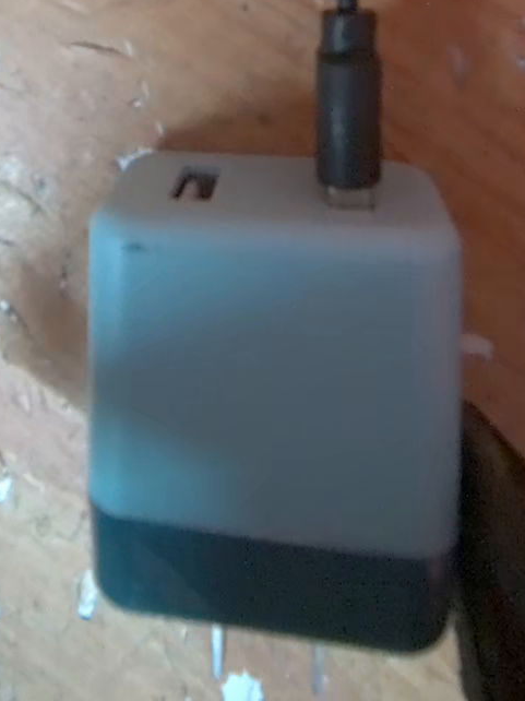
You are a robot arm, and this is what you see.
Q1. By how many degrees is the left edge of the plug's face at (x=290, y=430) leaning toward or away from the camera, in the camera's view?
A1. Away from the camera by 3 degrees

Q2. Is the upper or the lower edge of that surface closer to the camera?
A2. The upper edge

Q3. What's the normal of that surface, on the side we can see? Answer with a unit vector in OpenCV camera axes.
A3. x=-0.07, y=0.42, z=-0.91

